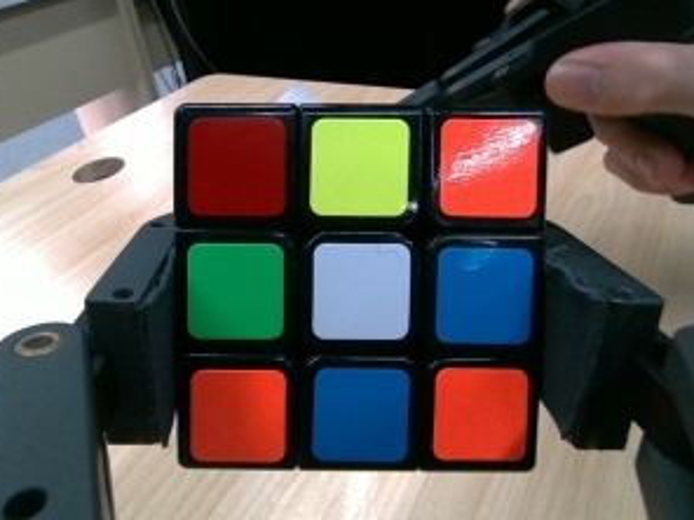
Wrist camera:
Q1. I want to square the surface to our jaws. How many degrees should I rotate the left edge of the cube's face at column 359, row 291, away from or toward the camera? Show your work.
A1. Normal (right, down, forward): (0.08, 0.08, -0.99)
Line between the fingertips: (0.99, 0.00, 0.11)
Result: Turn it toward the camera by 2°

